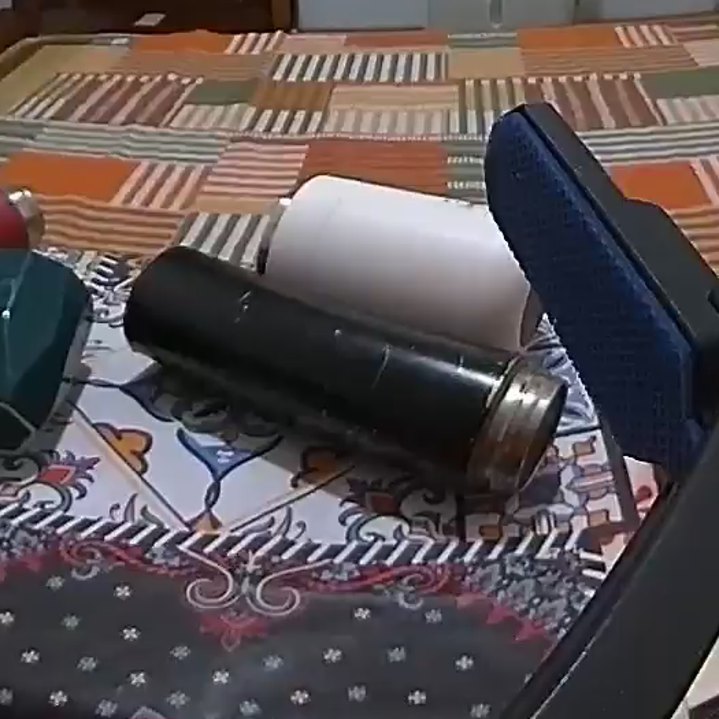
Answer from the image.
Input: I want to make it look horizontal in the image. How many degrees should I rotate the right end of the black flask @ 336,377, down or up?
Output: turn it 21° up
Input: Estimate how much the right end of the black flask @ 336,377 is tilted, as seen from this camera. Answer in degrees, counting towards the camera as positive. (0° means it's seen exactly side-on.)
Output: 25
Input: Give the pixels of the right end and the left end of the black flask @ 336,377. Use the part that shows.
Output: 548,450 and 129,286
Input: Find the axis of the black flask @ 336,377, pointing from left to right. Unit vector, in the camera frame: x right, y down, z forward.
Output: [0.85, 0.36, -0.39]
